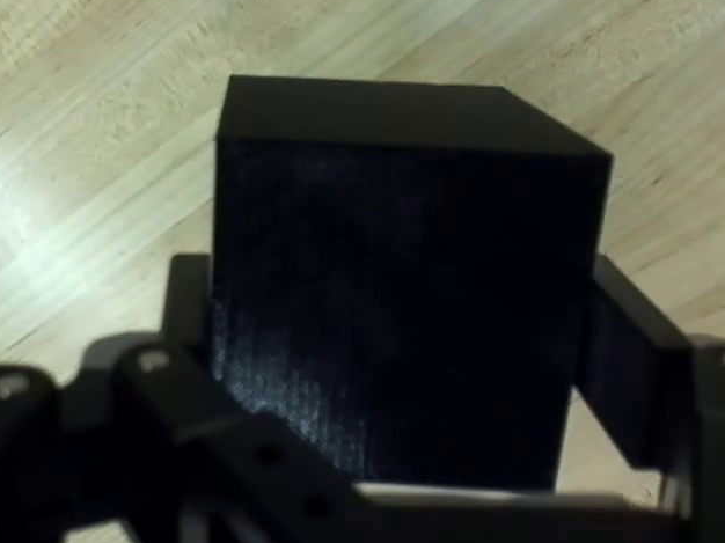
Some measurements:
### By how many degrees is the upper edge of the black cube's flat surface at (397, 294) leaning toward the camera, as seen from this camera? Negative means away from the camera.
22

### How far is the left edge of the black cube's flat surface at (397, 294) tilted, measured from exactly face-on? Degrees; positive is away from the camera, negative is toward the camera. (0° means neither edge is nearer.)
-8

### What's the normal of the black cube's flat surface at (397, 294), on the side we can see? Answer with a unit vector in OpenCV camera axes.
x=0.09, y=0.35, z=-0.93

